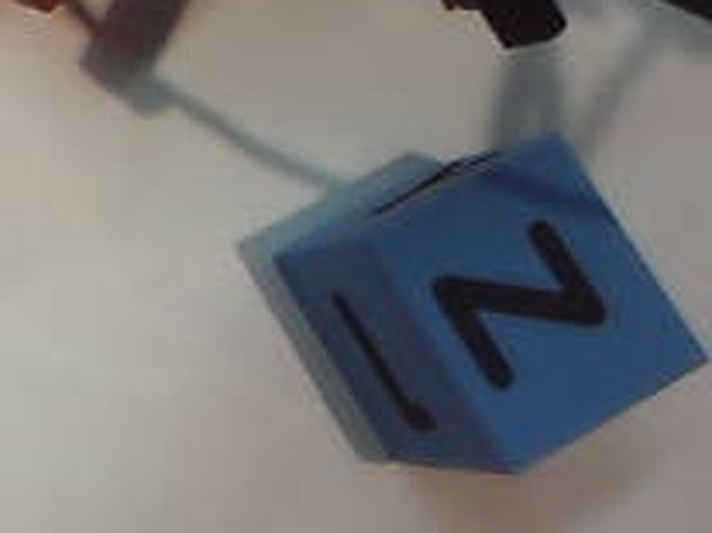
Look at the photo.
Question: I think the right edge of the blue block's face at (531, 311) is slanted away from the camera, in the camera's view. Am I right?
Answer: Yes.

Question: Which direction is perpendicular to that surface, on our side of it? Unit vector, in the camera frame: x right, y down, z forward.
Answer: [0.39, -0.11, -0.91]

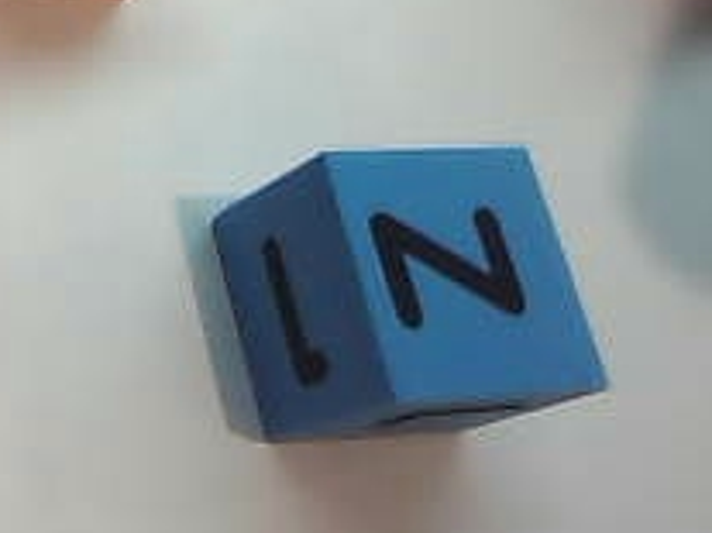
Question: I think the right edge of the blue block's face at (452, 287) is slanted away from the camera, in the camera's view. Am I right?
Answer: Yes.

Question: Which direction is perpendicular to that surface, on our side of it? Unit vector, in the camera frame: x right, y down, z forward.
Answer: [0.51, -0.30, -0.81]

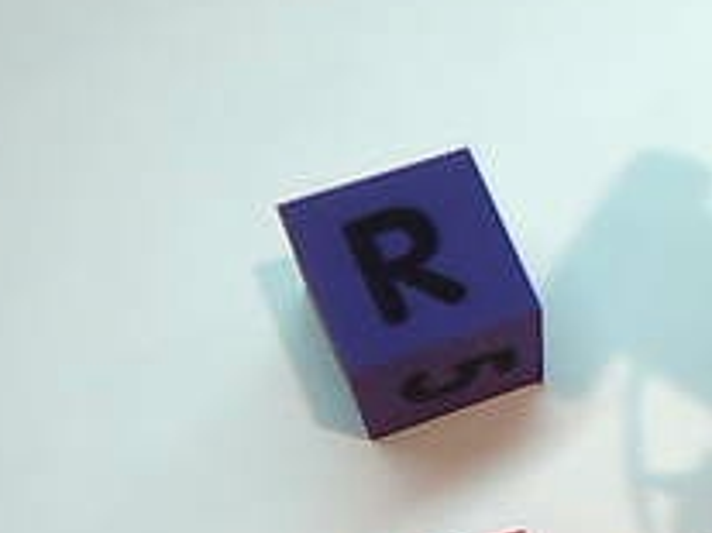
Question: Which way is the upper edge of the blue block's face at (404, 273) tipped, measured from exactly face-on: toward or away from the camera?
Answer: Away.

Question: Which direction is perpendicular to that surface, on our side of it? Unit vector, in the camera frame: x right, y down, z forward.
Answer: [-0.11, -0.41, -0.90]

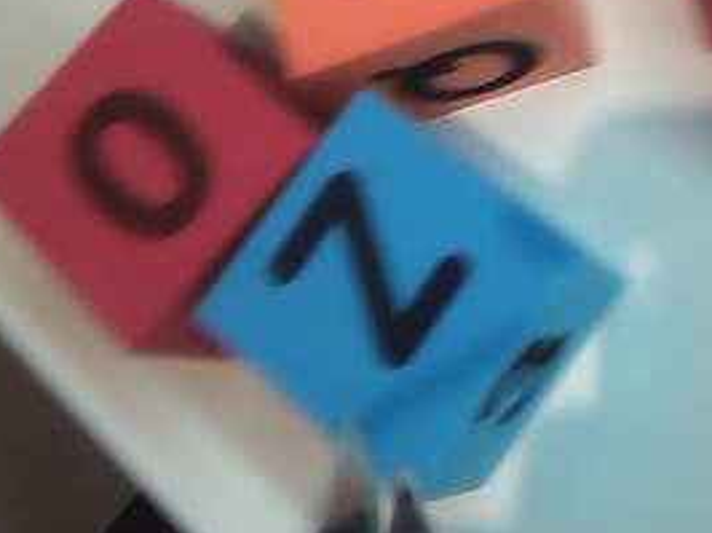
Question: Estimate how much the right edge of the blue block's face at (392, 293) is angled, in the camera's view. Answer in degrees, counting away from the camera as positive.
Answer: -19

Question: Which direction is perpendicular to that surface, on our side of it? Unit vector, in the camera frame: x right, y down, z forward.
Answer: [-0.36, -0.11, -0.93]

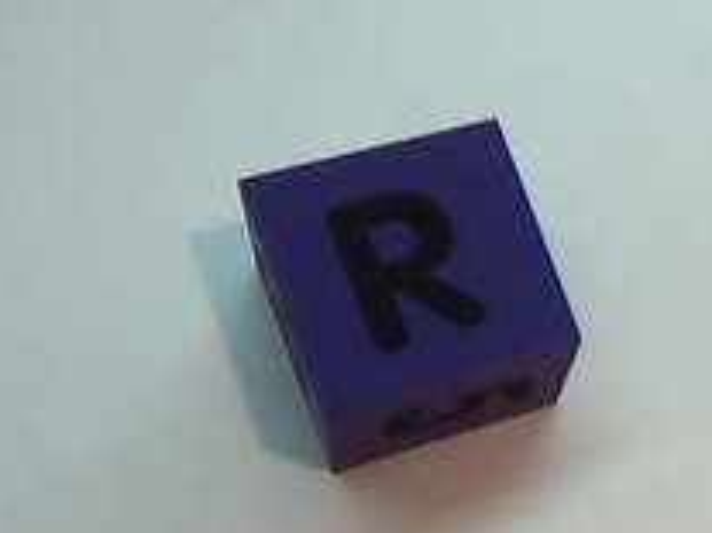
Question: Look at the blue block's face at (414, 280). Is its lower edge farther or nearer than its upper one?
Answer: Nearer.

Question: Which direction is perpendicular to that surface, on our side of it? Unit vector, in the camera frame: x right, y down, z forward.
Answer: [-0.01, -0.31, -0.95]

